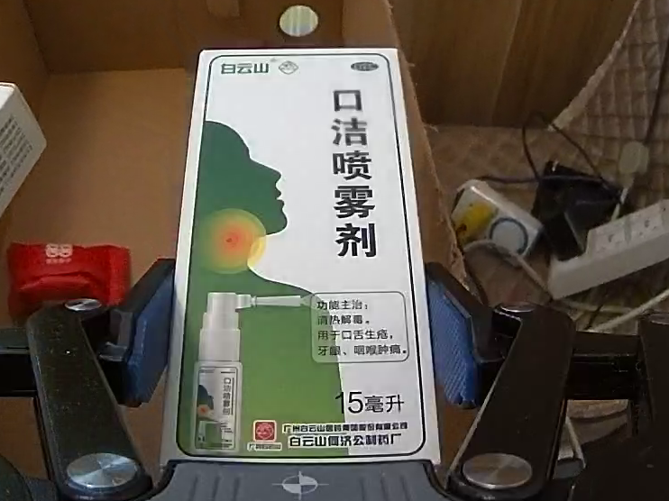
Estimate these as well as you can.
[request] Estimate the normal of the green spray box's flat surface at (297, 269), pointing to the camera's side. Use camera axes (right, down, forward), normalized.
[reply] (0.04, -0.49, -0.87)
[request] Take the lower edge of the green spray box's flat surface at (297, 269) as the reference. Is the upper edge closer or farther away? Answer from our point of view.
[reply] Farther away.
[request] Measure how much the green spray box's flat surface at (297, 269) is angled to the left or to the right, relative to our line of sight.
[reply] 0 degrees.
